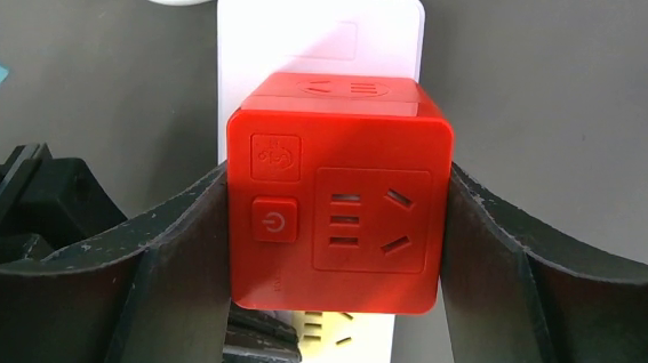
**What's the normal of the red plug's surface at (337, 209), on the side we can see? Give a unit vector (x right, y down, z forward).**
x=-0.05, y=0.40, z=-0.92

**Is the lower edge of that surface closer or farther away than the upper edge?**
Farther away.

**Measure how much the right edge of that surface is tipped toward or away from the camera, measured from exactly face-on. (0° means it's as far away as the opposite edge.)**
1 degree toward.

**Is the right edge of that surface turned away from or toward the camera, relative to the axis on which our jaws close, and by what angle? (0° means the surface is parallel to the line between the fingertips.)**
0 degrees.

